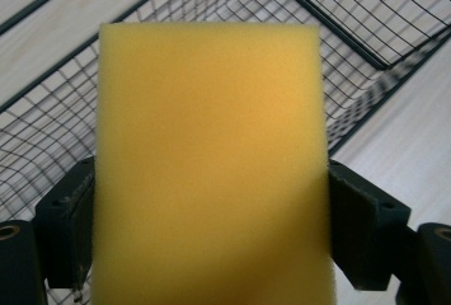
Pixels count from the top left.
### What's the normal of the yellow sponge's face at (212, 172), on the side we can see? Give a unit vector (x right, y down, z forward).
(0.19, -0.06, -0.98)

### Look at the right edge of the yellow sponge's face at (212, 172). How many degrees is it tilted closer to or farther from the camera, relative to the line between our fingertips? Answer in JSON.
{"direction": "farther", "degrees": 2}

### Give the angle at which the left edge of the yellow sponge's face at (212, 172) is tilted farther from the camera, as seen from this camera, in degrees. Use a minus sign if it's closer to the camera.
-8

